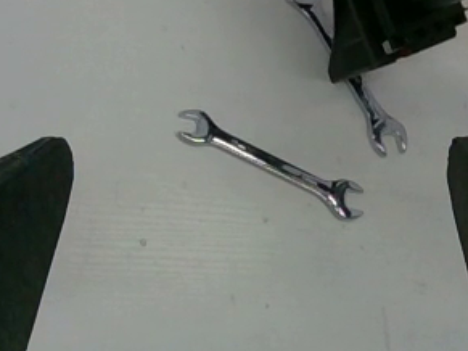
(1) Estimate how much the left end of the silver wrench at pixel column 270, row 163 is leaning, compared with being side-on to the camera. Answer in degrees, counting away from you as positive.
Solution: -14
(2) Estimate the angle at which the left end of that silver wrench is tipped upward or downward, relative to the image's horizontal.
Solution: 26° up
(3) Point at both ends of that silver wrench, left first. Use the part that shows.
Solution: column 177, row 118 and column 363, row 209
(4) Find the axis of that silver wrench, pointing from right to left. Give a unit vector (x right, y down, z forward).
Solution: [-0.88, -0.42, -0.20]
